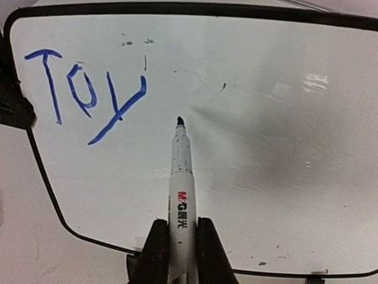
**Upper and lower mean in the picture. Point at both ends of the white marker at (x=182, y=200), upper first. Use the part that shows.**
(x=181, y=117) and (x=182, y=283)

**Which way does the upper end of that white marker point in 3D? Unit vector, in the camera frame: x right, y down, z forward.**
[-0.02, -0.66, 0.75]

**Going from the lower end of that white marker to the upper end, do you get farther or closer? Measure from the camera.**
Farther

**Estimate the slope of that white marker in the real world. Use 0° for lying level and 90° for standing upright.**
18 degrees

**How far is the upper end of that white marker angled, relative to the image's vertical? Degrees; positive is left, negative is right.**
0

